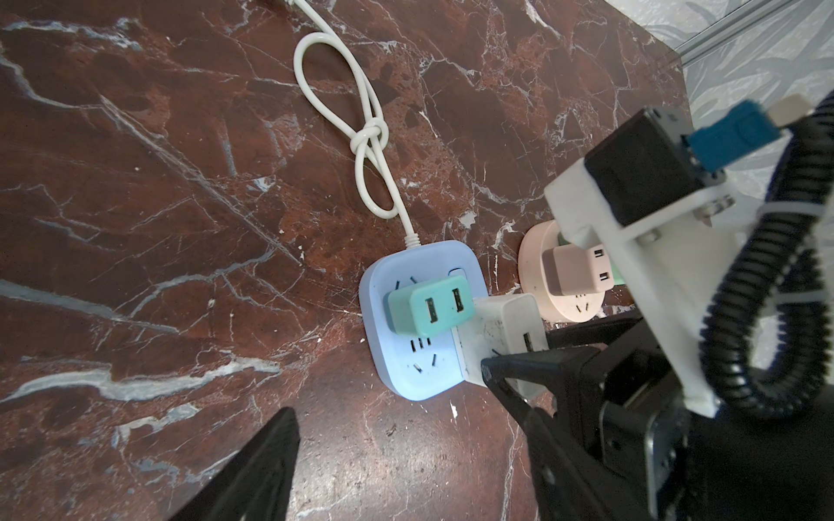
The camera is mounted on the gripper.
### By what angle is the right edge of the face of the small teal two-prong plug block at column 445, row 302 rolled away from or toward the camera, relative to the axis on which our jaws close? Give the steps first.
Normal (right, down, forward): [0.41, -0.15, -0.90]
Line between the fingertips: [1.00, 0.00, 0.02]
Result: 23 degrees away

